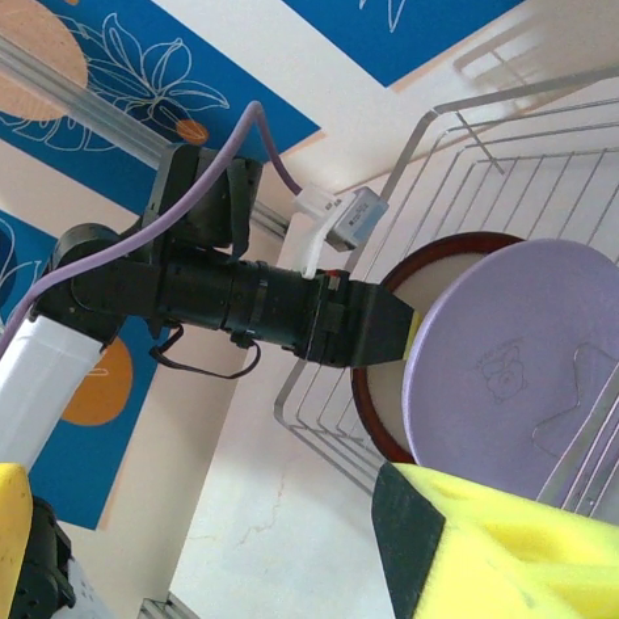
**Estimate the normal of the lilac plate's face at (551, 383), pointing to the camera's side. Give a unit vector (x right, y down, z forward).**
x=0.25, y=0.03, z=-0.97

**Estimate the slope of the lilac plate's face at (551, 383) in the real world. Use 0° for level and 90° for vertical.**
71°

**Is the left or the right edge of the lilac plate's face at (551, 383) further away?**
the right edge

